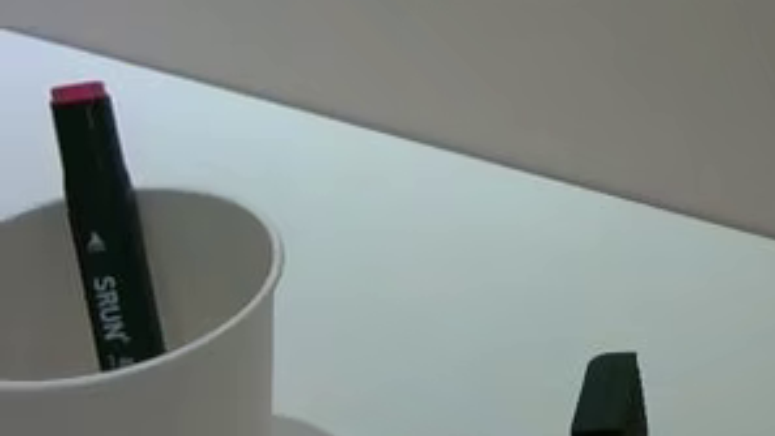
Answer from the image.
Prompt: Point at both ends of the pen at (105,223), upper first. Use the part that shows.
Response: (76,83) and (134,363)

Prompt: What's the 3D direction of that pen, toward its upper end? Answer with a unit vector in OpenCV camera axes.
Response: [-0.21, -0.98, -0.08]

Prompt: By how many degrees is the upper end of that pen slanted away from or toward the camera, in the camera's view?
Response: 2° toward the camera

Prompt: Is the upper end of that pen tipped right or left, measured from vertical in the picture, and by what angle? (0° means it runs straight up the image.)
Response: 12° left

